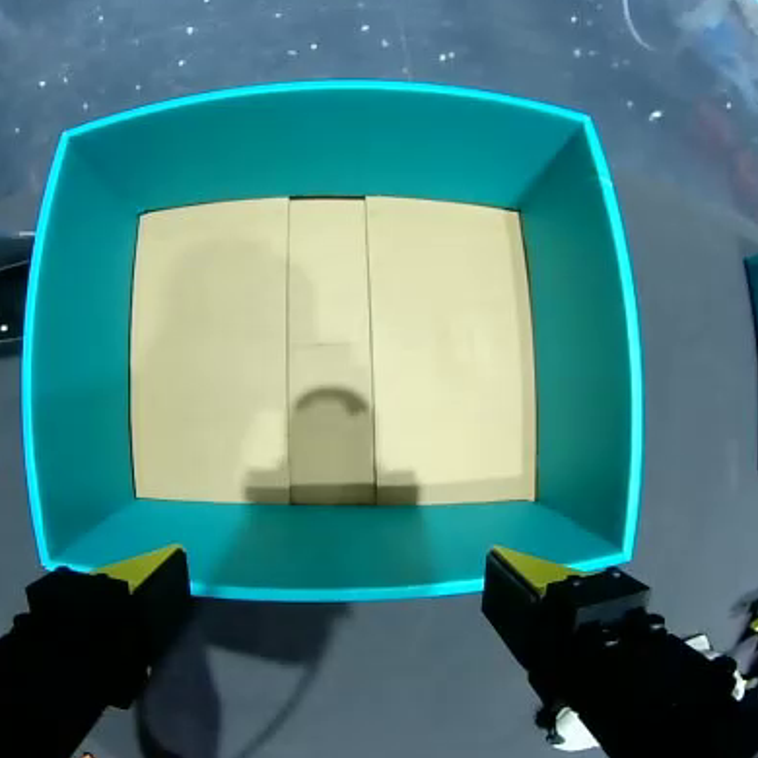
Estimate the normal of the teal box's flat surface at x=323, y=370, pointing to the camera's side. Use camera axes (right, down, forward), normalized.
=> [0.09, -0.05, -0.99]
